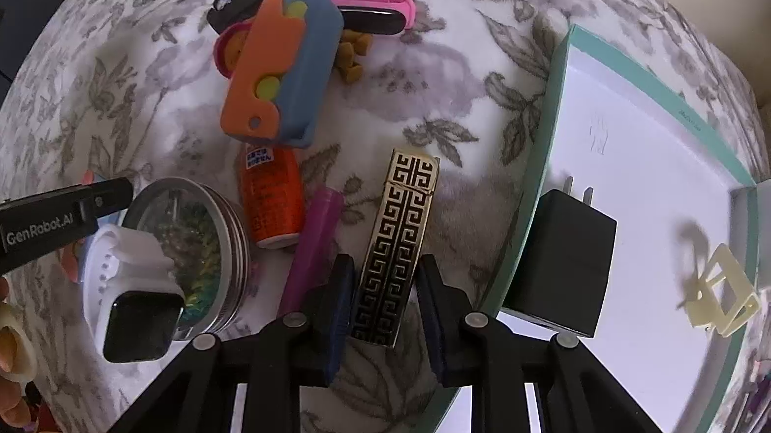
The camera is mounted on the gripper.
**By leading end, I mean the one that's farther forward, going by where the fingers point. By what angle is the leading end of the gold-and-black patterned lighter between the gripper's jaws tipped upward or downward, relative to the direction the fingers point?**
61 degrees up

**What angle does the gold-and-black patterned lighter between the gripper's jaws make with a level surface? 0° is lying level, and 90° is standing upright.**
1 degree

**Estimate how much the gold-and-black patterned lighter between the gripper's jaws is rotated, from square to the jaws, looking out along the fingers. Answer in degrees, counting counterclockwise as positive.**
-16

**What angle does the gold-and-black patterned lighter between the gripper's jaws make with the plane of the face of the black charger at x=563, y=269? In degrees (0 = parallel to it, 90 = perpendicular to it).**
6 degrees

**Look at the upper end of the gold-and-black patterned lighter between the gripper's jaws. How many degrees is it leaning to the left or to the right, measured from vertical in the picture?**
14 degrees right

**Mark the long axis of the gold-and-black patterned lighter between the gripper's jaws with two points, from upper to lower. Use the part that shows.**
x=417, y=149 and x=370, y=343

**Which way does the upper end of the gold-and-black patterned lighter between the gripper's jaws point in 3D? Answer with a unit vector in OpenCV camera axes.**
[0.24, -0.96, 0.14]

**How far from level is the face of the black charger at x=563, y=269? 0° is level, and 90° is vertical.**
5 degrees

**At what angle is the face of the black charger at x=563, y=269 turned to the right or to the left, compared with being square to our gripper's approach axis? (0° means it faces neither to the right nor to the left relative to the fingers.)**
1 degree left

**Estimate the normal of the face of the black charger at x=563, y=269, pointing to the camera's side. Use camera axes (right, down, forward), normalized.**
[0.00, -0.25, -0.97]

